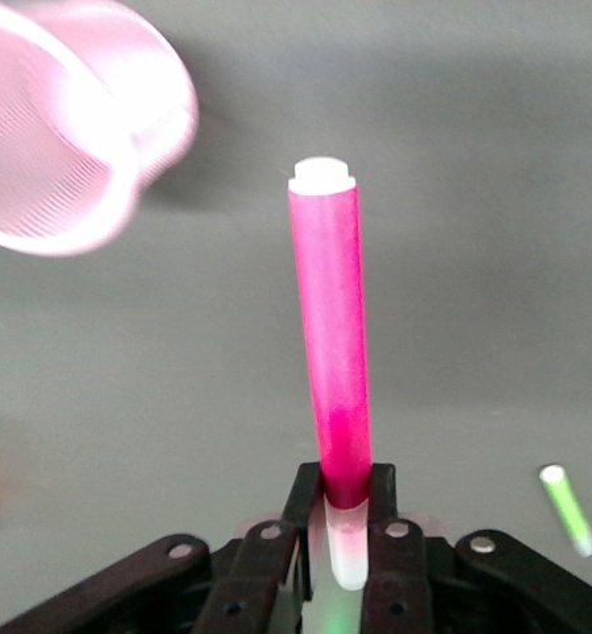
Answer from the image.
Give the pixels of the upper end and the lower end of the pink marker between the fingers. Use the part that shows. (316, 157) and (357, 588)
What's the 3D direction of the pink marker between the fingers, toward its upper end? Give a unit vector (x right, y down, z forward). (-0.11, -0.87, -0.48)
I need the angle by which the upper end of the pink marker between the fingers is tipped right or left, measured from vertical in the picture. left by 5 deg
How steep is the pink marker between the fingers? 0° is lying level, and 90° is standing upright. 4 deg
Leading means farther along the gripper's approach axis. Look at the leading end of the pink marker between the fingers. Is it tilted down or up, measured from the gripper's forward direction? down
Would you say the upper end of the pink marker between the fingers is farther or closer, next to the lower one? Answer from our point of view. closer
